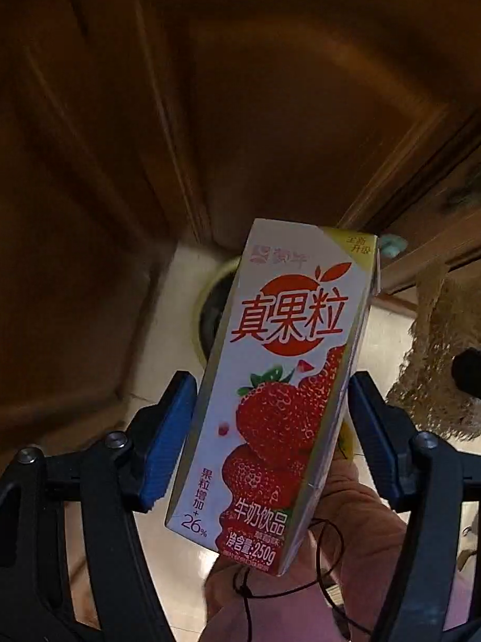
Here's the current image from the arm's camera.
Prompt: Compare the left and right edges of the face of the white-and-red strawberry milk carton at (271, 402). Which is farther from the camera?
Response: left

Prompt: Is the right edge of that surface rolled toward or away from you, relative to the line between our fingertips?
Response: toward

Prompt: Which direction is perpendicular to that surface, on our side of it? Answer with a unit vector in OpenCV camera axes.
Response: (-0.29, -0.23, -0.93)

